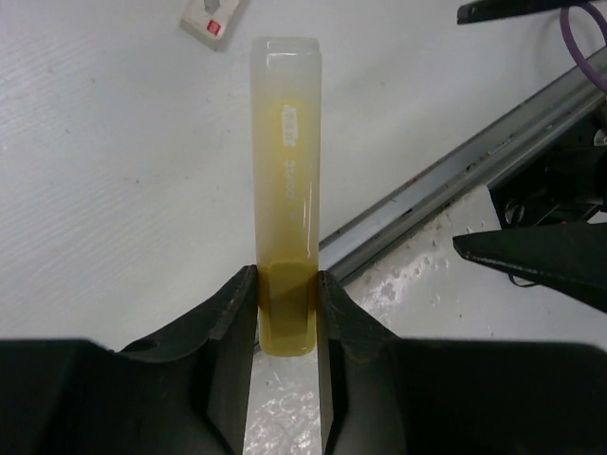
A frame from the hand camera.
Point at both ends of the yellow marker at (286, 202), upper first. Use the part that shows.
(288, 38) and (286, 355)
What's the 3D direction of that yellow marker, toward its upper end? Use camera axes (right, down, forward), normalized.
[0.02, -0.97, -0.22]
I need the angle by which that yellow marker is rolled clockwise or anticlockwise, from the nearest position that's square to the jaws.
1° clockwise
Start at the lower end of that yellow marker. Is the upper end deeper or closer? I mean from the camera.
closer
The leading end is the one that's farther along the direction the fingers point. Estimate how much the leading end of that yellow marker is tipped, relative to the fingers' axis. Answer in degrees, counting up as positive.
53
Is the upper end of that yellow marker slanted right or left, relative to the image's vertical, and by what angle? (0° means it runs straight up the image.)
0°
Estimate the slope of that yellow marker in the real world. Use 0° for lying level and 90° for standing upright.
5°
